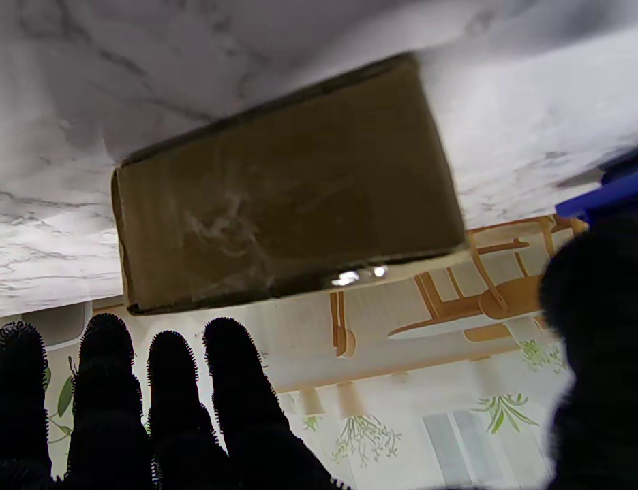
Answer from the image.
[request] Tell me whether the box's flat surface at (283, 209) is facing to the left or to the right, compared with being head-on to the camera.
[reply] To the left.
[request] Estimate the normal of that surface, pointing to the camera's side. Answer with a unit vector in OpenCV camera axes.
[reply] x=-0.08, y=0.01, z=-1.00
